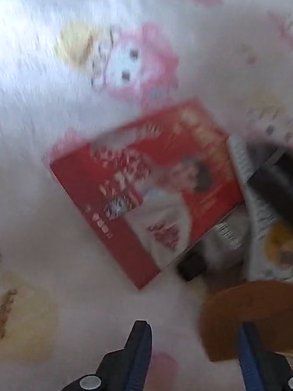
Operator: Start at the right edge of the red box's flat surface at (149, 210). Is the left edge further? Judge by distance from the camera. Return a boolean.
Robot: false
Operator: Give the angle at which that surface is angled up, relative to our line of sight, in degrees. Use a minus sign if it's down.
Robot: 20
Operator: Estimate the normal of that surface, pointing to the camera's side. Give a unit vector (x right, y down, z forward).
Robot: x=0.35, y=-0.36, z=-0.86
